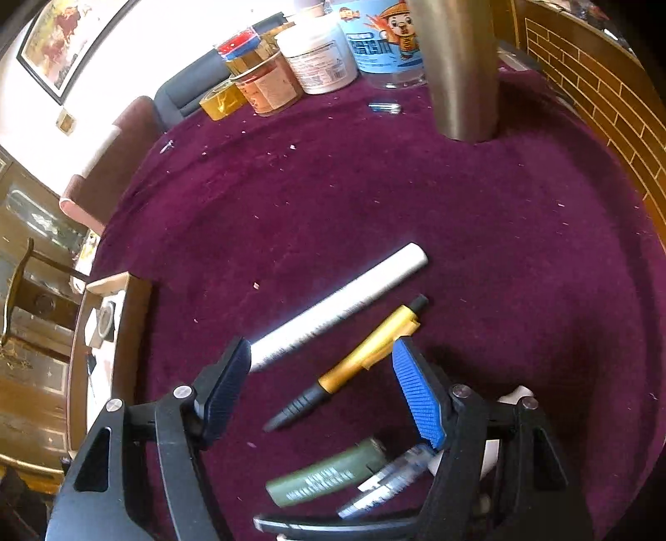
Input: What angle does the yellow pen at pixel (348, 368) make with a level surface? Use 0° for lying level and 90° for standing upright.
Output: 1 deg
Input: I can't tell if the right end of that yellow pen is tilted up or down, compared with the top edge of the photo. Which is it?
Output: Up
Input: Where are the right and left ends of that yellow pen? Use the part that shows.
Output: (426, 298) and (264, 430)
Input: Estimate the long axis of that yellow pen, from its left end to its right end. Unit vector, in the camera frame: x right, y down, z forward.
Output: [0.74, -0.67, 0.02]
